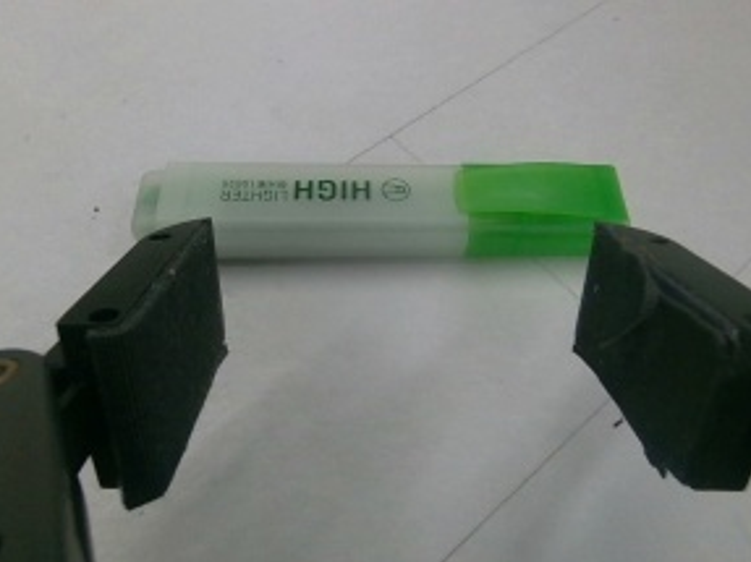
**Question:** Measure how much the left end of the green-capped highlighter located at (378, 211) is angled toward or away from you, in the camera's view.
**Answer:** 1° toward

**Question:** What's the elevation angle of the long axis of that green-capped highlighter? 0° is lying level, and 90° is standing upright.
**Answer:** 0°

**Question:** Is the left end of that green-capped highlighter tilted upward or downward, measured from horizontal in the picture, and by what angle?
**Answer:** 1° up

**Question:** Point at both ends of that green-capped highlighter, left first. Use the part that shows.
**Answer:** (133, 206) and (627, 217)

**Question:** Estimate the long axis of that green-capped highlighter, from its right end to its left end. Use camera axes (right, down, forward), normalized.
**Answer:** [-1.00, -0.02, -0.01]

